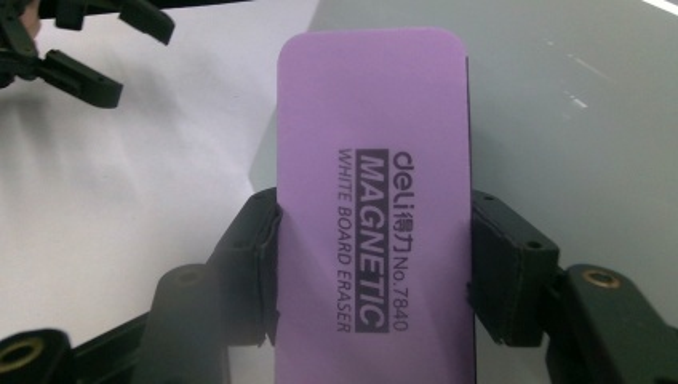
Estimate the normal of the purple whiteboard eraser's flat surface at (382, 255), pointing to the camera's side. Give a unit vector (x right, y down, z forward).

[-0.04, -0.08, -1.00]

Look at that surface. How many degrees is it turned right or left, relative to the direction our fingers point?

3 deg left

